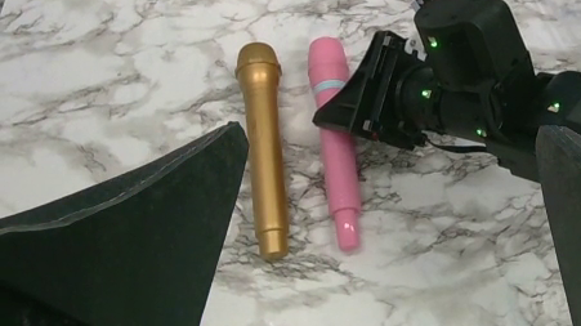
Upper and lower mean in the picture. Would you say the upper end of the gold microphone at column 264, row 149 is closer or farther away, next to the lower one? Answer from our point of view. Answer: Farther away
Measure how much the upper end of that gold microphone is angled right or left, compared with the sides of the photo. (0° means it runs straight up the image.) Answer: 6° left
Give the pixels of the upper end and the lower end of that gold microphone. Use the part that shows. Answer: column 253, row 43 and column 275, row 259
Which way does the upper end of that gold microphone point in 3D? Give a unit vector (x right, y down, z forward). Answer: [-0.13, -0.91, 0.39]
